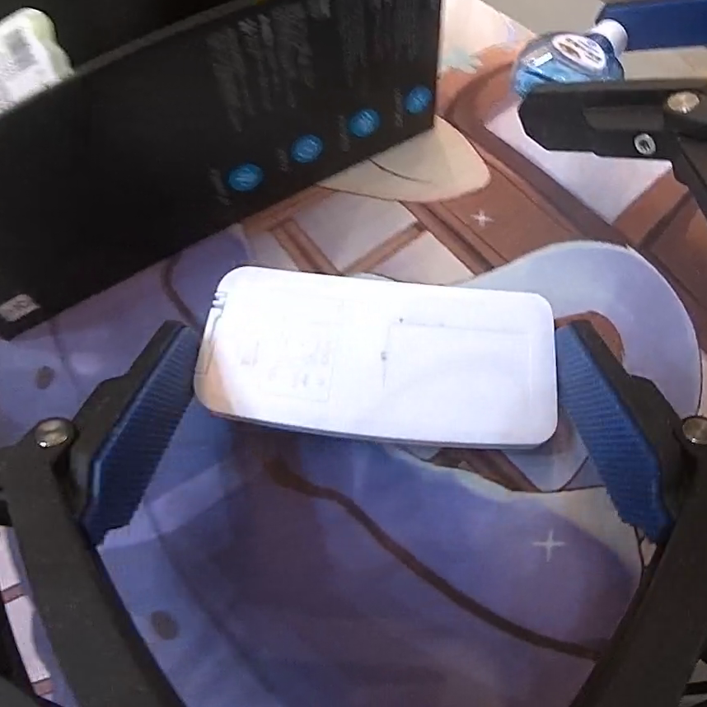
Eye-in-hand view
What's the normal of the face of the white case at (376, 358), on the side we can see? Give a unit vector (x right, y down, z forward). [-0.03, -0.29, -0.96]
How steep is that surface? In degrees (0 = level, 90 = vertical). 6°
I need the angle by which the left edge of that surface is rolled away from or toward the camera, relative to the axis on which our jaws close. 0°
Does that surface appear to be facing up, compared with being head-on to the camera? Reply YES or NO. YES
